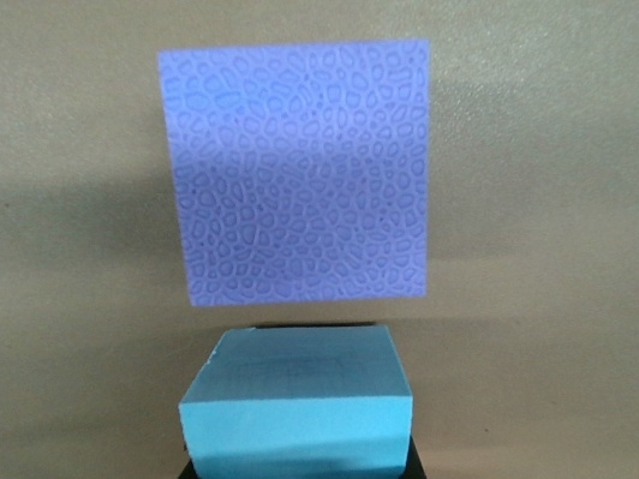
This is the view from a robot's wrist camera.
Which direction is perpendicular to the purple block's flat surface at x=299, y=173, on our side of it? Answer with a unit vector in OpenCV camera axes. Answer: x=-0.04, y=0.21, z=-0.98
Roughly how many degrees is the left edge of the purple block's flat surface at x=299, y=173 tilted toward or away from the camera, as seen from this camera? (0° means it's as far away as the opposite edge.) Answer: away by 5°
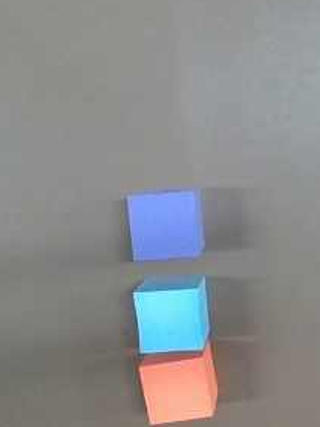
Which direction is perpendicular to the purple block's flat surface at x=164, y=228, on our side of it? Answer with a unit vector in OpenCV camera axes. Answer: x=-0.18, y=0.15, z=-0.97
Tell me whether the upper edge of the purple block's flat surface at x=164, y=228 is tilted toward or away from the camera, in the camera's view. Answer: toward
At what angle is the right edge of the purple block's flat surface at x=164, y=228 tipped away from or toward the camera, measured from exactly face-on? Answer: toward by 10°
